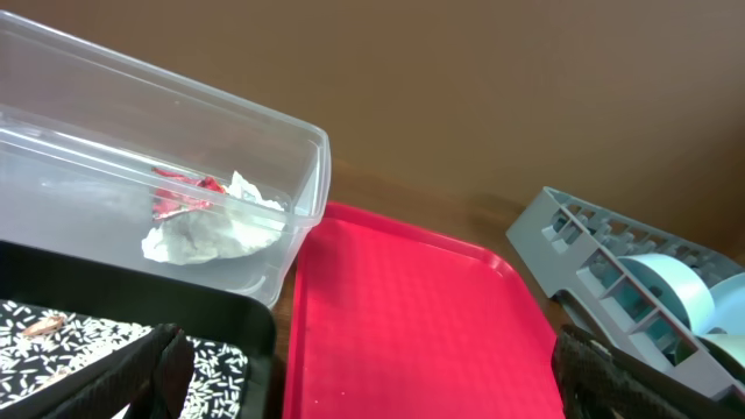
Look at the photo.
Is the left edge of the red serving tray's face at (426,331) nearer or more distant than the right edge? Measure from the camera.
Nearer
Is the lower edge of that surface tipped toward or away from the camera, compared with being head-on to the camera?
Toward the camera
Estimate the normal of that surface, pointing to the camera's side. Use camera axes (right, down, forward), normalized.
x=0.39, y=-0.80, z=-0.46
